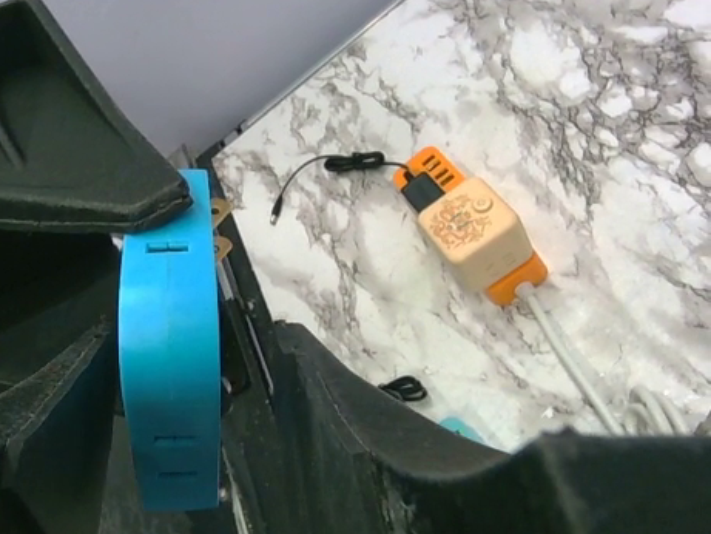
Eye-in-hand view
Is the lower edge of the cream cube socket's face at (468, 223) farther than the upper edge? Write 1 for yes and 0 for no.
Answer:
0
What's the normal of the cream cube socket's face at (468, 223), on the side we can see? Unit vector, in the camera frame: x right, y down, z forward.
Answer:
[-0.40, -0.40, -0.82]
